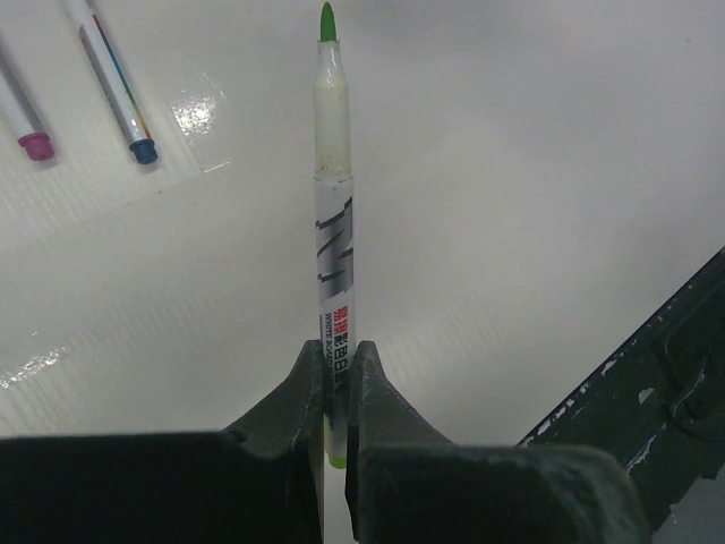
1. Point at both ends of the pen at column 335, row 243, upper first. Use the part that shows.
column 330, row 2 and column 339, row 467
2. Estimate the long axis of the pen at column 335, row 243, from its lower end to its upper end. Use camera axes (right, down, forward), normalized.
[0.01, -0.91, -0.40]
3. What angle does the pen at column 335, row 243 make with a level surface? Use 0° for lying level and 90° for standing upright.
28 degrees
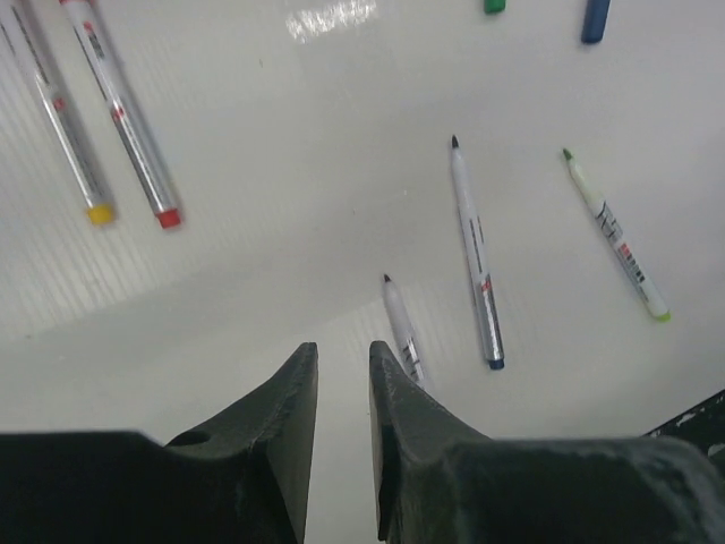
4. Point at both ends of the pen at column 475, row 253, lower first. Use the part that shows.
column 497, row 369 and column 452, row 136
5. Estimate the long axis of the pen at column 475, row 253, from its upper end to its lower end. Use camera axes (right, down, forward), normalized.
[0.23, 0.96, 0.14]
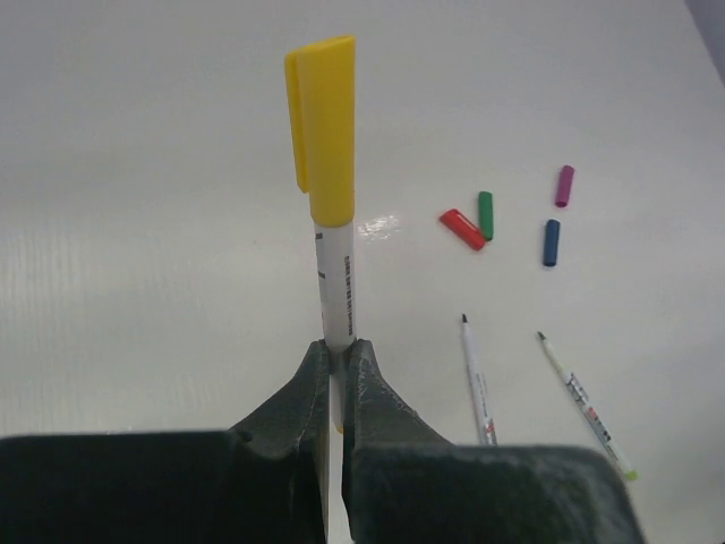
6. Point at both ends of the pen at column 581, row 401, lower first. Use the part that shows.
column 633, row 479 and column 537, row 333
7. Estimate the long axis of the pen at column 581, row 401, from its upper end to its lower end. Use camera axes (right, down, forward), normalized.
[0.53, 0.84, -0.11]
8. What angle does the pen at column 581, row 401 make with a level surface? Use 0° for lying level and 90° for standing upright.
2 degrees
